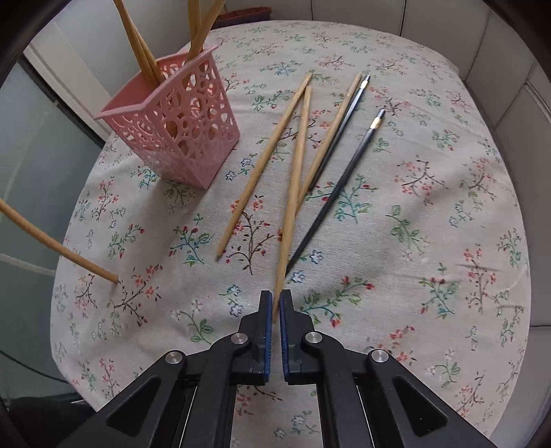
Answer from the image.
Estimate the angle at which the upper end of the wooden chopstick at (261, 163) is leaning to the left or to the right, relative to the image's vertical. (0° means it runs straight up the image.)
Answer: 27° to the right
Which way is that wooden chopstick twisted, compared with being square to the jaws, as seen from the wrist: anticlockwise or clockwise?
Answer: Clockwise
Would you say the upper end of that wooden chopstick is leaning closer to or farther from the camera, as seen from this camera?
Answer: Farther from the camera
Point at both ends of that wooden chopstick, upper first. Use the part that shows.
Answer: (311, 73) and (218, 258)
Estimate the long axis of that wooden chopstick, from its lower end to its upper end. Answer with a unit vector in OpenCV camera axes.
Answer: (0.36, -0.89, 0.28)
